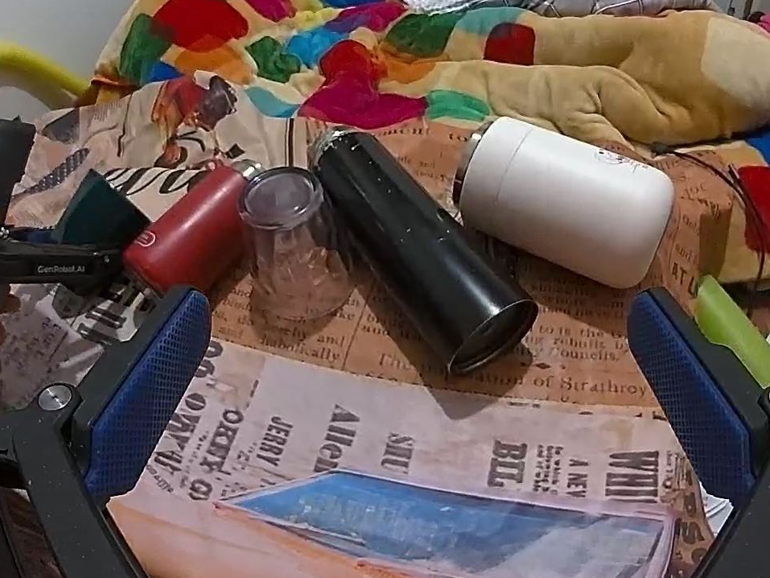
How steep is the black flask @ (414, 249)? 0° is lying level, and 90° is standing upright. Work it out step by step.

Ends: upper (325, 140); lower (505, 355)
Axis, lower to upper (right, down, forward): [-0.49, -0.68, 0.54]
Up: [-0.10, -0.58, -0.81]
Result: 1°

